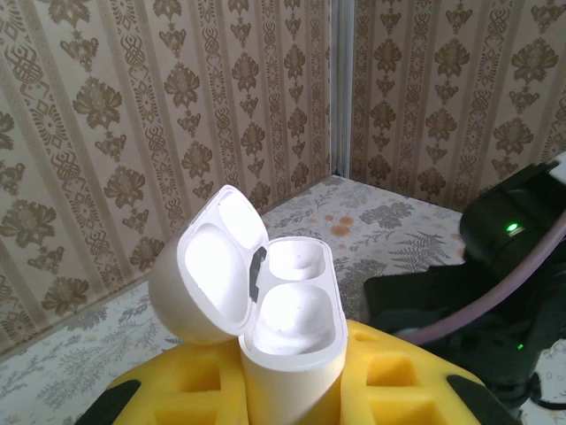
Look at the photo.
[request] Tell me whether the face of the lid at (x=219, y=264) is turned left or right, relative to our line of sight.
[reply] right
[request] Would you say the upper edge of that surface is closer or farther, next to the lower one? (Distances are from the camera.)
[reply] farther
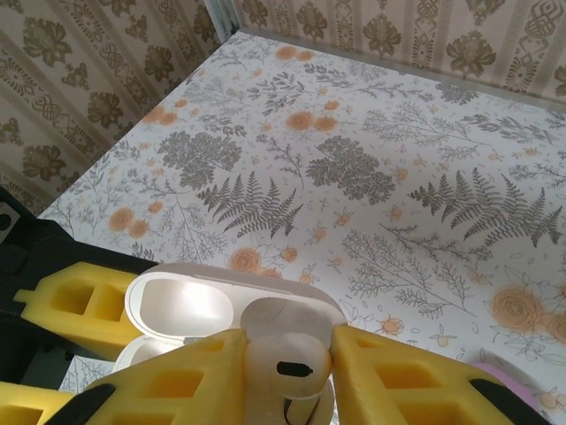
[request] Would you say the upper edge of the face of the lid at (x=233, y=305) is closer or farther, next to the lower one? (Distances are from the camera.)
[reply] closer
